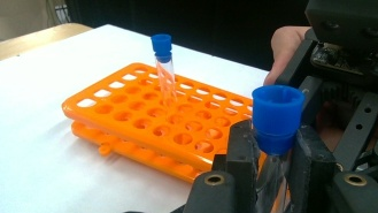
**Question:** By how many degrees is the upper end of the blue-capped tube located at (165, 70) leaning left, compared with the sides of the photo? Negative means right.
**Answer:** 10

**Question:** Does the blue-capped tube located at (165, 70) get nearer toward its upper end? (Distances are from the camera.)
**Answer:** Yes

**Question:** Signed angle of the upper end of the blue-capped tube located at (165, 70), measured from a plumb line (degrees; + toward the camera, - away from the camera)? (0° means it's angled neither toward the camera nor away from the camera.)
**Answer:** 1

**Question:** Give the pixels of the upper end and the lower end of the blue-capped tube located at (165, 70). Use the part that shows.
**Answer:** (159, 34) and (171, 103)

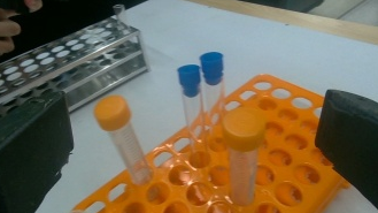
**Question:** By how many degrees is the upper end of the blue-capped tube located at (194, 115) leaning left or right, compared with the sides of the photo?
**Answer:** 7 deg left

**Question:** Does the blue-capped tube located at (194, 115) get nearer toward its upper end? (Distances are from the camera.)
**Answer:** Yes

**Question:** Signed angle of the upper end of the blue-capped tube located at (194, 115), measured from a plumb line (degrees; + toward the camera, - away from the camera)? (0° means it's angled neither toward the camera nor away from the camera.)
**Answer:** -5

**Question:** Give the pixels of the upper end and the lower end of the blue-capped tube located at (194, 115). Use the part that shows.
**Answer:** (188, 64) and (200, 167)

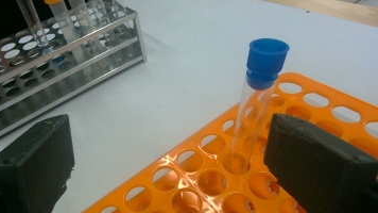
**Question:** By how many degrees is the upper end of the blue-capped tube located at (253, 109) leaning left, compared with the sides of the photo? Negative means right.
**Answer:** -14

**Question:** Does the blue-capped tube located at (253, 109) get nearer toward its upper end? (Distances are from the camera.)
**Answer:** Yes

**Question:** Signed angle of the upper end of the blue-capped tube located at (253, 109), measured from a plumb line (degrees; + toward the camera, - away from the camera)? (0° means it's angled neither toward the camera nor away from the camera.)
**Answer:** -1

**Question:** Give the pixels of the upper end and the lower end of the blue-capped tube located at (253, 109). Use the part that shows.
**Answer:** (271, 38) and (237, 173)

